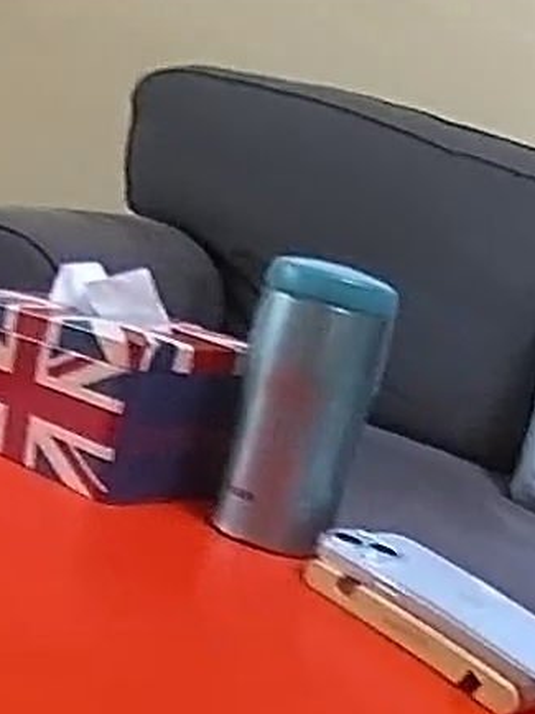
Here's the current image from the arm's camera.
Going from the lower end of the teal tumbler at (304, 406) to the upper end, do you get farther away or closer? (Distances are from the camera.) closer
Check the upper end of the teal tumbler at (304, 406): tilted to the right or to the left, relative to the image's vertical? to the right
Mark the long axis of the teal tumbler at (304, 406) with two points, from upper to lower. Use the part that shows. (342, 264) and (265, 550)
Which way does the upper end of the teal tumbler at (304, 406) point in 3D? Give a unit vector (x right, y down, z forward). (0.24, -0.96, -0.10)
